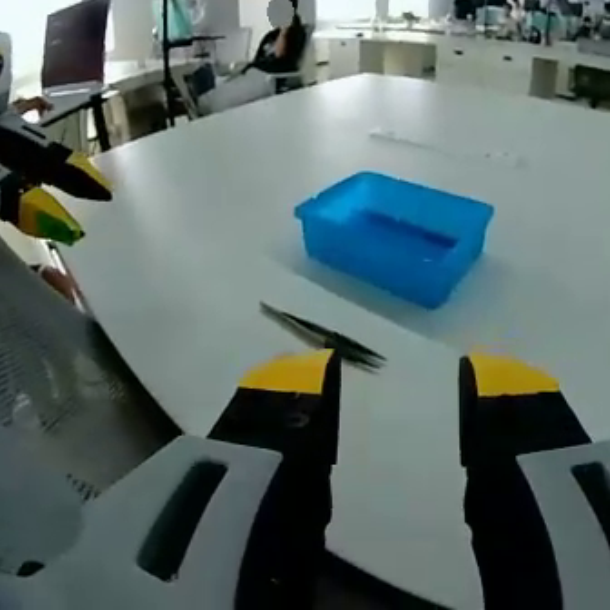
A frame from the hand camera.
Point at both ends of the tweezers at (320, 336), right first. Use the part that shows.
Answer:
(383, 364) and (258, 305)
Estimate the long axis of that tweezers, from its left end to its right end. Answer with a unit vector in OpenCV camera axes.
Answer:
(0.78, 0.35, -0.52)
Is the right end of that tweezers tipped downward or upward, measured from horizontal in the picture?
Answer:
downward
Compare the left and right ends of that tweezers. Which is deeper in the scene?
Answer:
the left end
